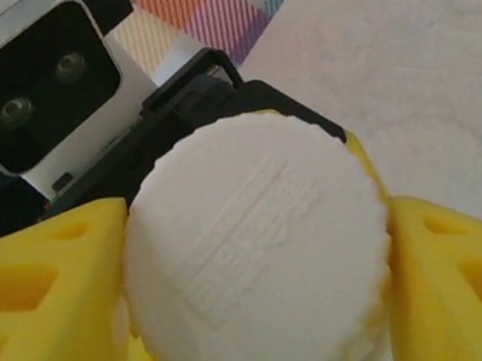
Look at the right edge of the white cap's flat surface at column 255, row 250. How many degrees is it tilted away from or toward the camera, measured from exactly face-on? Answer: toward by 12°
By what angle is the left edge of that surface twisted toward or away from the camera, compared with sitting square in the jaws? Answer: away by 11°
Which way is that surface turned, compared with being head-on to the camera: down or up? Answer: up
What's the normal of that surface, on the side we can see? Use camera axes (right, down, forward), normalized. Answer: (-0.22, -0.34, -0.92)
